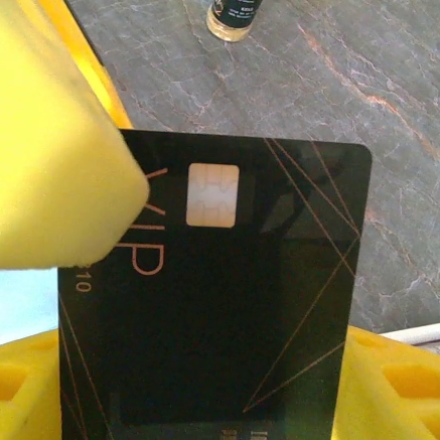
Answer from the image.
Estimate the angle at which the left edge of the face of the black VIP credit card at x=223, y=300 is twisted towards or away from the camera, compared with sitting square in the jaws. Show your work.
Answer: Normal (right, down, forward): (0.15, 0.22, -0.97)
Line between the fingertips: (1.00, 0.00, 0.04)
Result: towards by 6°
